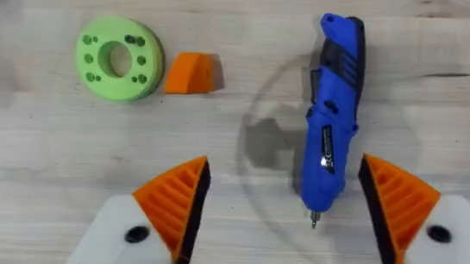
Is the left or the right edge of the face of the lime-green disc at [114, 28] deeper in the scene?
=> left
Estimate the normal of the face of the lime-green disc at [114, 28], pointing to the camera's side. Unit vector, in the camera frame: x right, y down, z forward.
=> (-0.19, 0.14, -0.97)
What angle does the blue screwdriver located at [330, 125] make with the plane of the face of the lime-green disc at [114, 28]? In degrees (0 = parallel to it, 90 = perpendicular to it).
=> 3°
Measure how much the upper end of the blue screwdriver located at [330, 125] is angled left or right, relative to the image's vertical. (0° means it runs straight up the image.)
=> right by 9°
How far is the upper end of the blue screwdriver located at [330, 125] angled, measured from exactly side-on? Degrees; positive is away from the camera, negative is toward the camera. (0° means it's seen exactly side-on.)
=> -3
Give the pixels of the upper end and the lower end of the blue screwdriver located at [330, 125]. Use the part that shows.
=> [348, 15] and [313, 228]
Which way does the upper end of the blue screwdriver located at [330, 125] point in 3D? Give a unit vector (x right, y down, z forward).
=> (0.12, -0.99, -0.11)
